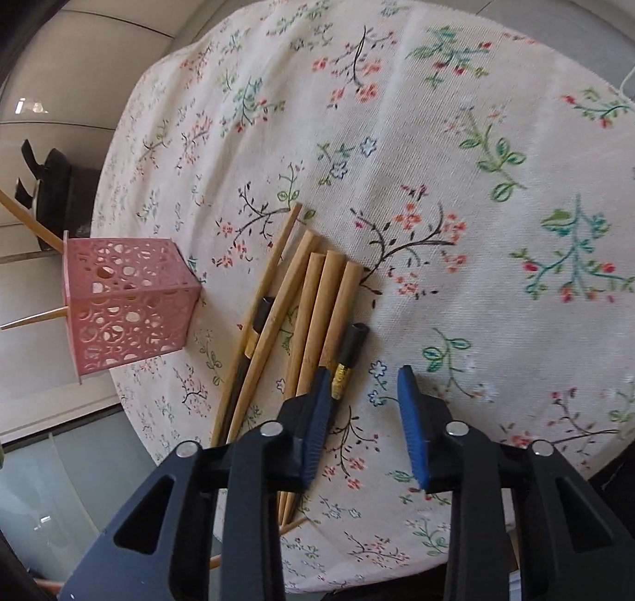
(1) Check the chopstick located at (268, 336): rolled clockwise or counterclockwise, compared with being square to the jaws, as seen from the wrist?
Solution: clockwise
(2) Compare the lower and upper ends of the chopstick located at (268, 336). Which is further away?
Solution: the lower end
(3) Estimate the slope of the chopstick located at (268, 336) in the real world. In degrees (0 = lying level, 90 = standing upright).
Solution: 1°
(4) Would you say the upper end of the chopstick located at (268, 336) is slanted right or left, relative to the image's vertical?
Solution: right
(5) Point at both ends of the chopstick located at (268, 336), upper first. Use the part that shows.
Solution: (314, 232) and (230, 443)
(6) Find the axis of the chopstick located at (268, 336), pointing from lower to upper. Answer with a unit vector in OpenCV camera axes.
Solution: (0.41, -0.83, -0.37)
